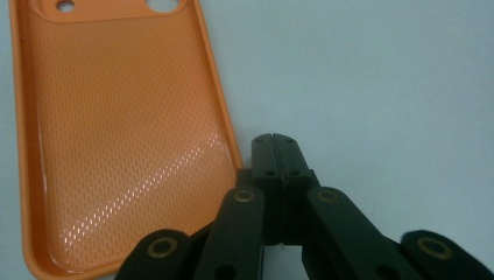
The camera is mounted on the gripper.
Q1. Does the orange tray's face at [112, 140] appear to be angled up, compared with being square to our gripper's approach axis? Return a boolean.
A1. True

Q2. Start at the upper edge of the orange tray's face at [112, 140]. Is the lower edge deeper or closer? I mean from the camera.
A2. Closer

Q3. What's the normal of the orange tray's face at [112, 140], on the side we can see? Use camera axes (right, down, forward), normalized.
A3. [0.22, -0.29, -0.93]

